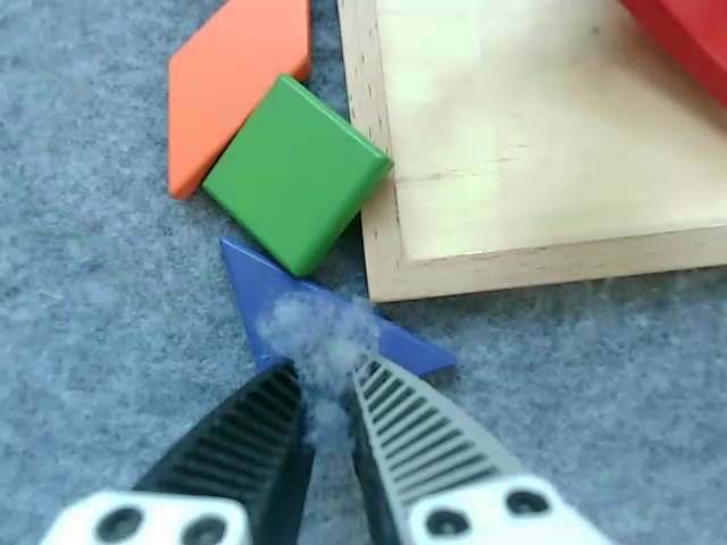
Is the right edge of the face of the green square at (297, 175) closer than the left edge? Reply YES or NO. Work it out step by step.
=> Normal (right, down, forward): (-0.30, -0.08, -0.95)
Result: YES
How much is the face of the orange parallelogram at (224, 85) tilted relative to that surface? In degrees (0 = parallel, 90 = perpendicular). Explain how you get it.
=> Normal (right, down, forward): (-0.09, -0.07, -0.99)
Other normal: (-0.30, -0.08, -0.95)
Result: 12 degrees
